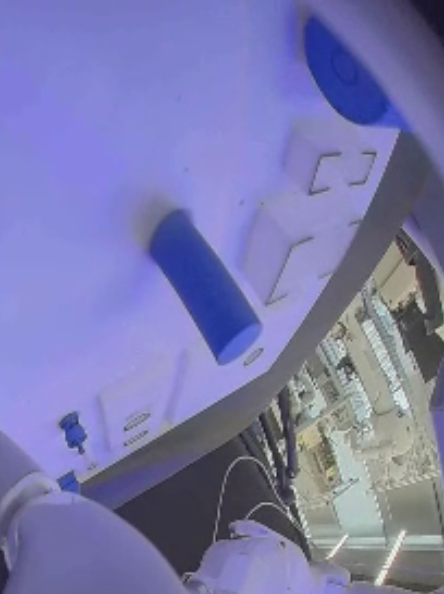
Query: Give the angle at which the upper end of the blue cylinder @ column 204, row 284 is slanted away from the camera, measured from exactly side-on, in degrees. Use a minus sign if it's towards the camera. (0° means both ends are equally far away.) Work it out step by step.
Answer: Ends: upper column 160, row 220; lower column 242, row 354
Axis, lower to upper (right, down, forward): x=-0.55, y=-0.76, z=0.35
Result: 25
